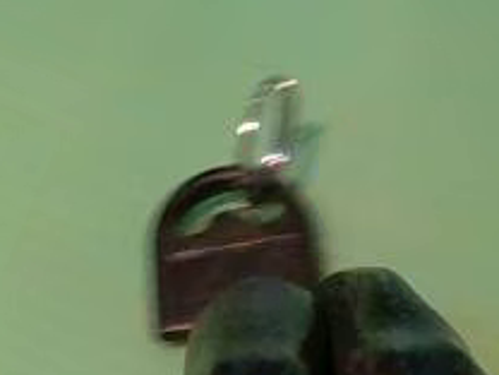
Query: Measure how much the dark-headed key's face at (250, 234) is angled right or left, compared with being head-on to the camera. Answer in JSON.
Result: {"direction": "left", "degrees": 12}
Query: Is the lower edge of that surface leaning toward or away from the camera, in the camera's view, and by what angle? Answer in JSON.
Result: {"direction": "toward", "degrees": 36}
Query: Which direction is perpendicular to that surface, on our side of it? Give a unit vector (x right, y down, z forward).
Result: (-0.17, -0.62, -0.77)
